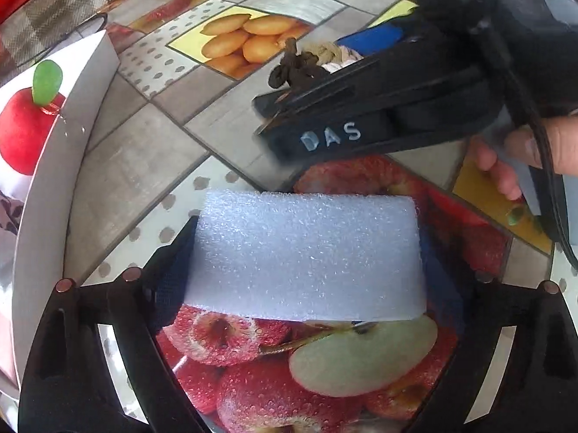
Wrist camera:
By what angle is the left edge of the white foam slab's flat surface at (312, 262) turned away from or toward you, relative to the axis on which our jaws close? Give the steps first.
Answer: Normal (right, down, forward): [-0.06, -0.35, -0.93]
Line between the fingertips: [1.00, 0.01, -0.05]
Result: 1° away
